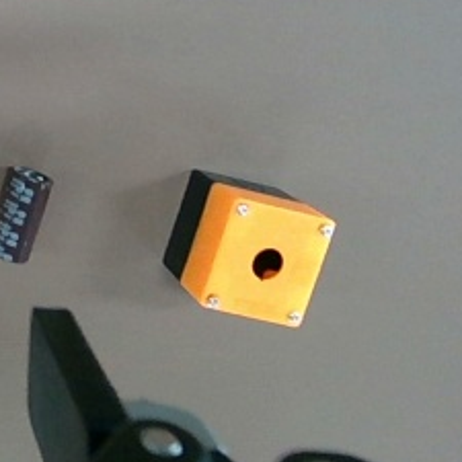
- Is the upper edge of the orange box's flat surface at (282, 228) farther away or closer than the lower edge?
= closer
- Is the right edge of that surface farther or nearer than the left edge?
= farther
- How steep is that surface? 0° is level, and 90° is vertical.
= 2°
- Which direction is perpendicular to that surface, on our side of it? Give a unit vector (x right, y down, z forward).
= [0.43, 0.34, -0.84]
